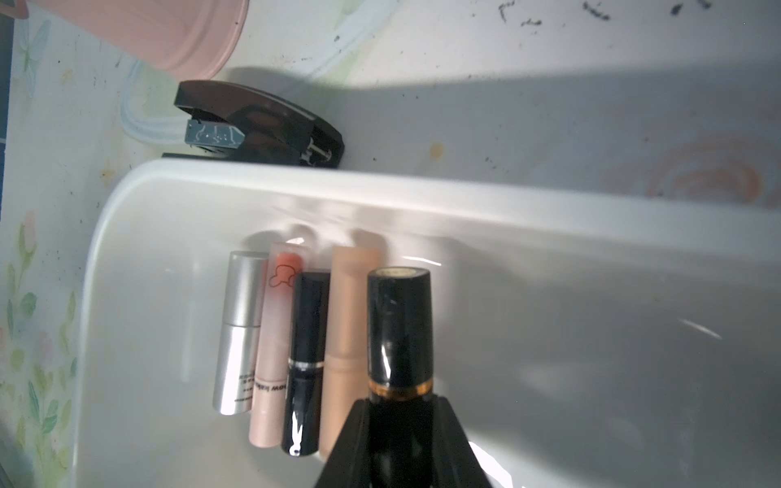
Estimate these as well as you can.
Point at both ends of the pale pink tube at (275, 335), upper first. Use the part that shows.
(285, 241) and (262, 448)
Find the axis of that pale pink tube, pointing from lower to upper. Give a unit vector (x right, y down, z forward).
x=0.13, y=-0.99, z=-0.02
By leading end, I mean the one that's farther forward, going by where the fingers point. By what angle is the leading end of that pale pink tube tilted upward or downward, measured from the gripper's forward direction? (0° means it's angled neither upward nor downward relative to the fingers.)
Up by 66°
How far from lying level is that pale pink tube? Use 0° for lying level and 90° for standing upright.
0°
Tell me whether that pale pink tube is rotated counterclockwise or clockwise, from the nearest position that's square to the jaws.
CW
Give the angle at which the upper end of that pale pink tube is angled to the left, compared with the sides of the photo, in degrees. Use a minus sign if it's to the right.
-6
